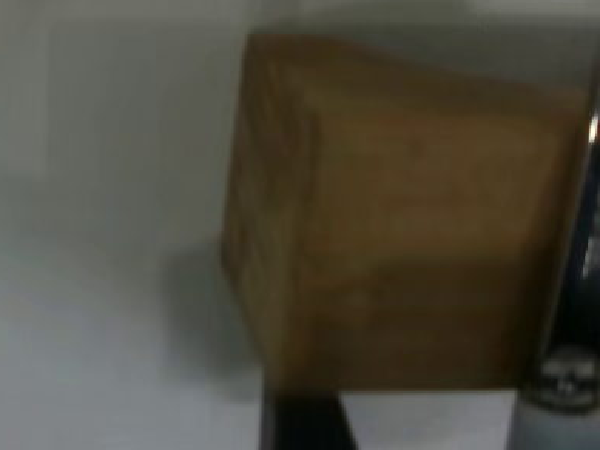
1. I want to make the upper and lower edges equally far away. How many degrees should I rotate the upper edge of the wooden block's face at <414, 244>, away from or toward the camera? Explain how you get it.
Normal (right, down, forward): [0.19, 0.42, -0.89]
Result: turn it 27° away from the camera
